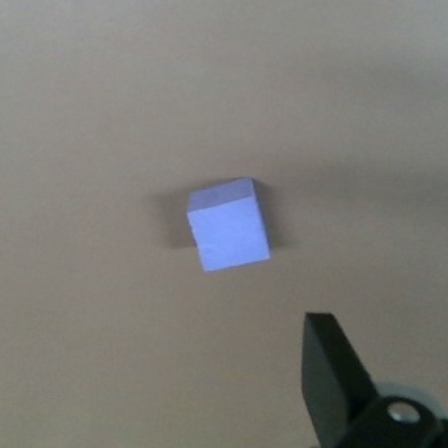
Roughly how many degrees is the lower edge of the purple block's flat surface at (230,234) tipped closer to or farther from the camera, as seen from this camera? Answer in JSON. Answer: {"direction": "farther", "degrees": 22}
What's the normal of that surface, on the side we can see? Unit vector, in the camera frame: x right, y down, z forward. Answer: (0.00, 0.36, -0.93)
